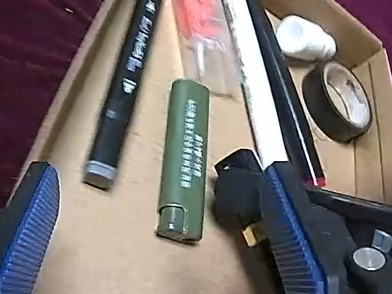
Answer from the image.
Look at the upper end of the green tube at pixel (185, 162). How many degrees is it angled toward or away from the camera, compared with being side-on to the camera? Away by 27 deg
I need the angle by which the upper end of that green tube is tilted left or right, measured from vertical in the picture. Right by 4 deg
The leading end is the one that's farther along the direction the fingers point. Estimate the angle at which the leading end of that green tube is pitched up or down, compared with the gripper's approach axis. Up by 36 deg
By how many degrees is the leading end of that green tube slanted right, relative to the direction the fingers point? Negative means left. 7
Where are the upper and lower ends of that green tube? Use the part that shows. (190, 79) and (179, 244)
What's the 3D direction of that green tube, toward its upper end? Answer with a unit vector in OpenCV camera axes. [0.04, -0.88, 0.47]
